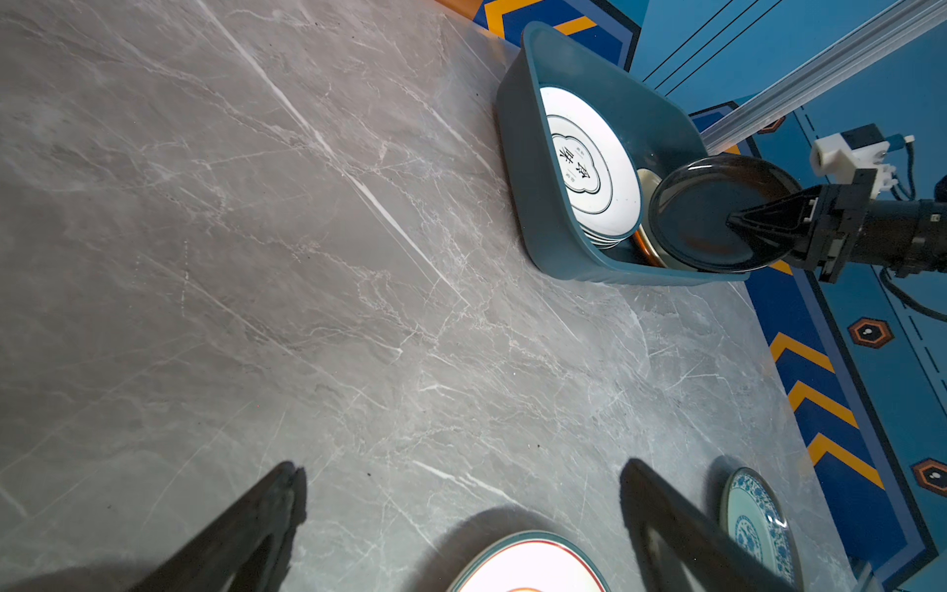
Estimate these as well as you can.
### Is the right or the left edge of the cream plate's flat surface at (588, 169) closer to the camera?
left

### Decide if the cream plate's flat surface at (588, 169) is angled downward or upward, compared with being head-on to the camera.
up

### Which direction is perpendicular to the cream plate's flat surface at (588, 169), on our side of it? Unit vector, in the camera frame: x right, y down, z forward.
(0.50, -0.31, -0.81)

